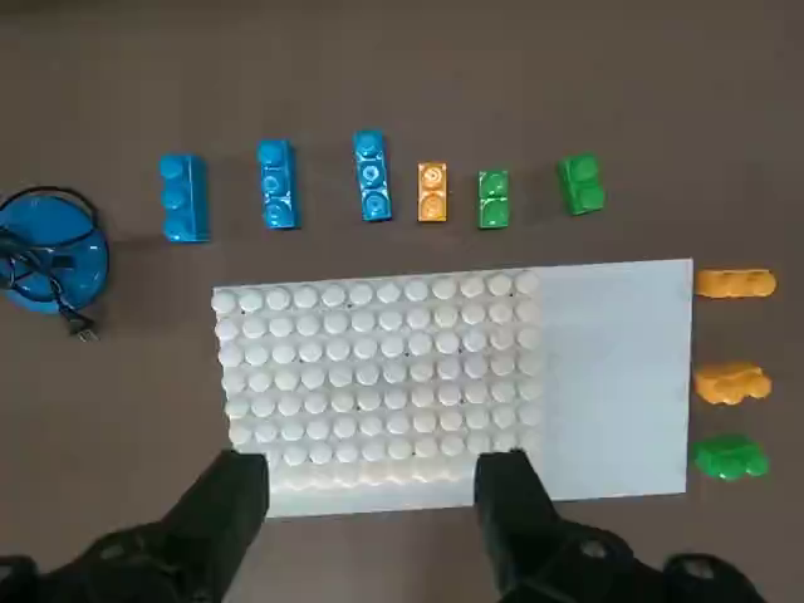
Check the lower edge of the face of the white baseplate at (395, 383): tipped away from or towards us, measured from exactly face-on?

Away from us.

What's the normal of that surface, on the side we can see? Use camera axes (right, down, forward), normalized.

x=-0.01, y=0.15, z=-0.99

